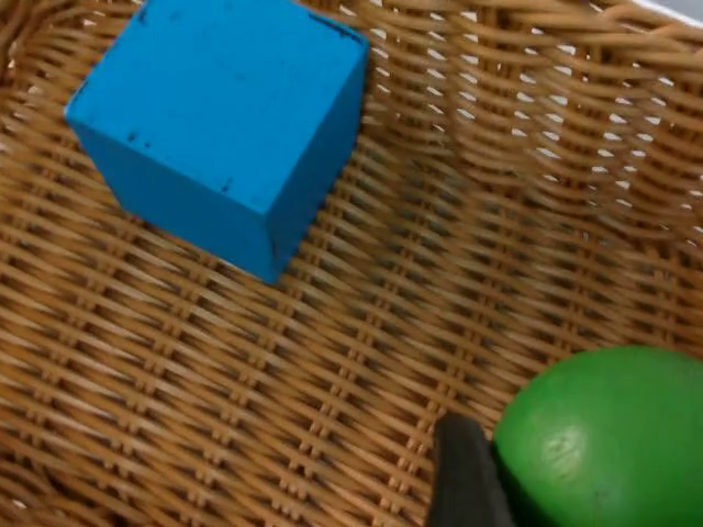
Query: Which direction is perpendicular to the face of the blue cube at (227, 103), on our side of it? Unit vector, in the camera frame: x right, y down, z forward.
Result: x=0.05, y=-0.30, z=-0.95
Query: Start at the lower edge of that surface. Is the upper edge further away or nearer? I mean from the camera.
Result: Further away
